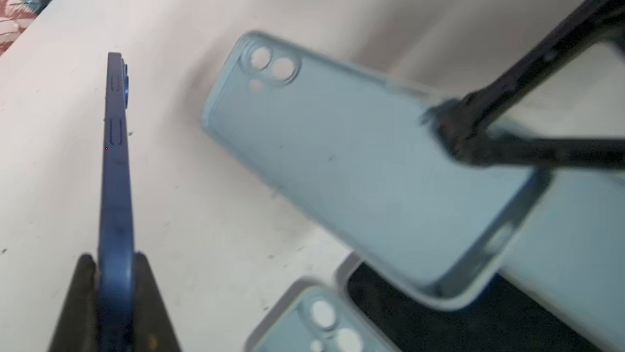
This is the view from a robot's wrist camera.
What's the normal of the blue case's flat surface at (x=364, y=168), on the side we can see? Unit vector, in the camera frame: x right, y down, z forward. x=-0.25, y=-0.10, z=-0.96
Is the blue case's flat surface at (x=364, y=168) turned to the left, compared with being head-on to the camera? Yes.
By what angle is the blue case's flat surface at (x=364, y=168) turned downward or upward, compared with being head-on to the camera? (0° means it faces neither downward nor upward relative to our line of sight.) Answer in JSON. {"direction": "up", "degrees": 7}
